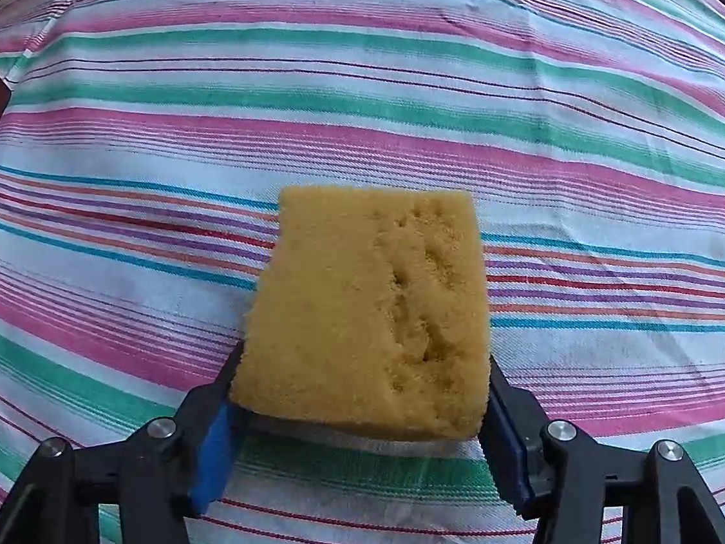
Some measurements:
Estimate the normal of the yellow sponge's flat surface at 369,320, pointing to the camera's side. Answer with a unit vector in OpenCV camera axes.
(0.04, -0.40, -0.92)

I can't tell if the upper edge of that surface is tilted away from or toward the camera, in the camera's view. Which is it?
away

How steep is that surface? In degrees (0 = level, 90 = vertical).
5 degrees

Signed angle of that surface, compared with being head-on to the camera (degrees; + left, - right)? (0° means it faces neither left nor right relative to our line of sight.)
-3

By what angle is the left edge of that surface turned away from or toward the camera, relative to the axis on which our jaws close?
2 degrees toward

